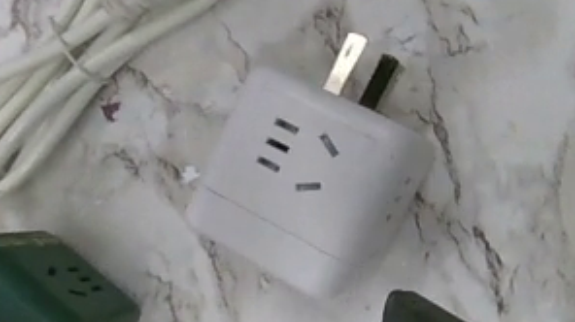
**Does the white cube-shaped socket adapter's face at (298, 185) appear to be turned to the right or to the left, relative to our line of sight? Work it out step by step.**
Normal (right, down, forward): [-0.29, -0.06, -0.96]
Result: to the left

